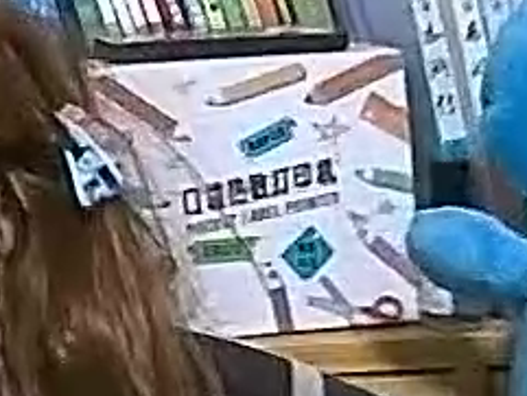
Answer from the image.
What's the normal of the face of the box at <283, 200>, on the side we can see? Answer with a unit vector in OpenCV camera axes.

x=0.31, y=0.09, z=-0.95

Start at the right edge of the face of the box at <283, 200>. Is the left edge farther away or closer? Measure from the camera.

Closer

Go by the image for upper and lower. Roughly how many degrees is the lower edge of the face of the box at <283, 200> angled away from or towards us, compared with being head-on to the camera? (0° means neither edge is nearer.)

Away from us by 6 degrees

